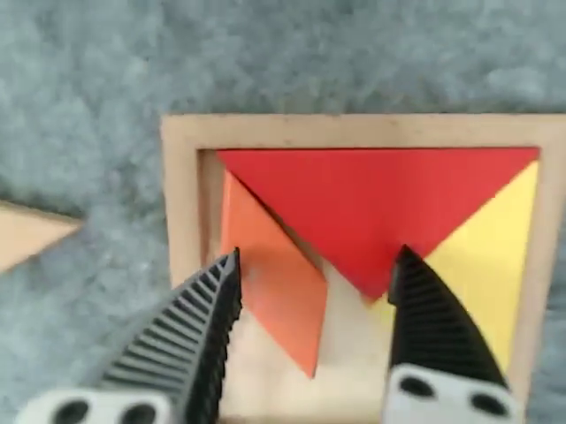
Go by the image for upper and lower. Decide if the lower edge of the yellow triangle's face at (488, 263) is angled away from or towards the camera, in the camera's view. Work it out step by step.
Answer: Normal (right, down, forward): [0.01, 0.23, -0.97]
Result: Away from the camera
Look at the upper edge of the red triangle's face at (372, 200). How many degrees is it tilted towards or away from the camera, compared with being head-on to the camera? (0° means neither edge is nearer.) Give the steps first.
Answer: Normal (right, down, forward): [0.05, 0.25, -0.97]
Result: Towards the camera by 13 deg
